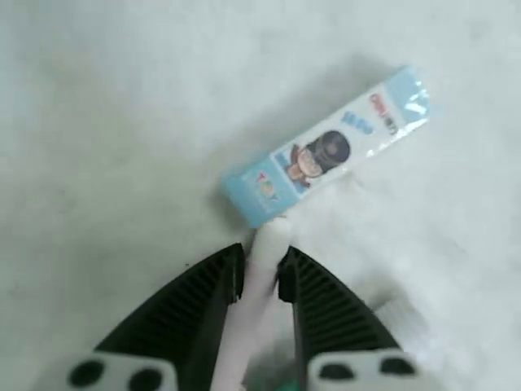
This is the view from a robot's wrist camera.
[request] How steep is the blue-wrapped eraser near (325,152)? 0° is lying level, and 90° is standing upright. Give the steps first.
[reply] Ends: right (426,90); left (235,207)
Axis, left to right (right, down, forward): x=0.83, y=-0.51, z=-0.22
Up: x=-0.06, y=0.23, z=-0.97
Result: 3°.
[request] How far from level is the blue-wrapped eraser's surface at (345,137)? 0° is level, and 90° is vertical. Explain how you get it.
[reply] Normal (right, down, forward): x=-0.08, y=0.26, z=-0.96
Up: x=-0.06, y=0.23, z=-0.97
Result: 3°.
